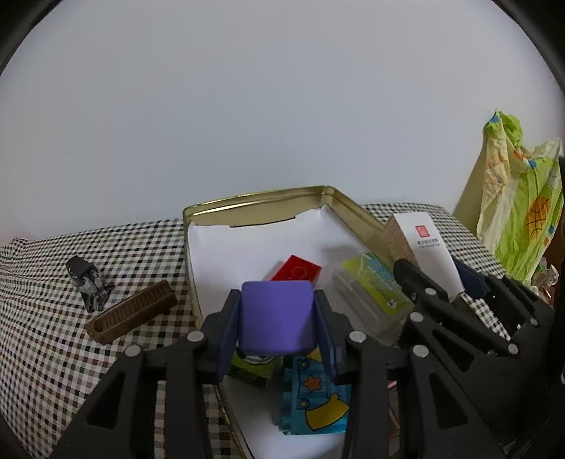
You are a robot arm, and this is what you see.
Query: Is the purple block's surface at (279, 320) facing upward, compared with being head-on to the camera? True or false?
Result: True.
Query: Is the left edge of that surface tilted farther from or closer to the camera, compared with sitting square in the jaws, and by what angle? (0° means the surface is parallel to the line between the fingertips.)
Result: Closer to the camera by 1 deg.
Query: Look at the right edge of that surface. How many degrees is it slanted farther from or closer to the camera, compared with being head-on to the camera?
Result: Farther from the camera by 3 deg.
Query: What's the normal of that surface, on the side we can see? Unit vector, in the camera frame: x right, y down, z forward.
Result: x=0.06, y=-0.61, z=-0.79
